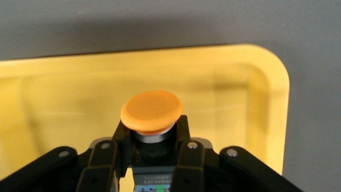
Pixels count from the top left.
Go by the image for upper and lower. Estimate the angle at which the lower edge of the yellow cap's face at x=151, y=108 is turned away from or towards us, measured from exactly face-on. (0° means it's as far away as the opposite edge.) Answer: 54° towards.
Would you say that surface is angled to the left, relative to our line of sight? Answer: Yes.
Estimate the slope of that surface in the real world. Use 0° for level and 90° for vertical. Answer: 84°.
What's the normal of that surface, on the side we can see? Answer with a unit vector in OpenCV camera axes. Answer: [-0.08, -0.83, -0.55]
